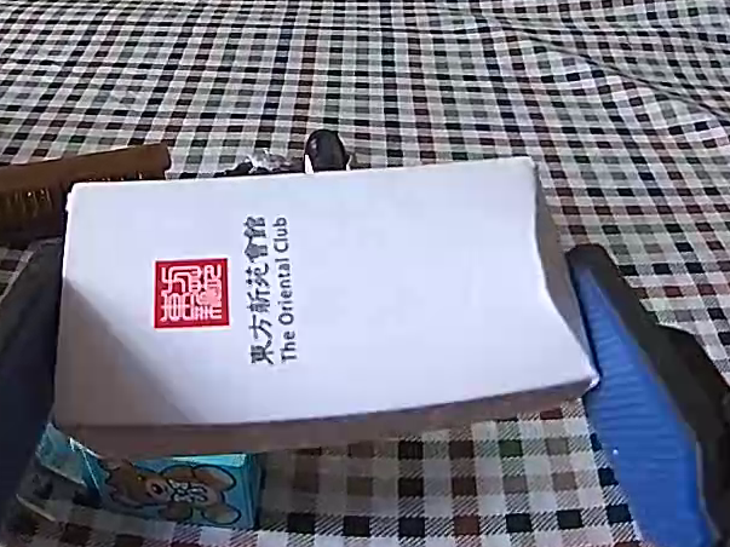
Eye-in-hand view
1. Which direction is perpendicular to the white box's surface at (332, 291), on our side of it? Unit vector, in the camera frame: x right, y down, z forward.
x=0.03, y=-0.41, z=-0.91
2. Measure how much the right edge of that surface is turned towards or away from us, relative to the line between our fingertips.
2° towards us
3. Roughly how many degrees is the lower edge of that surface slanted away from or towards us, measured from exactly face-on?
23° towards us
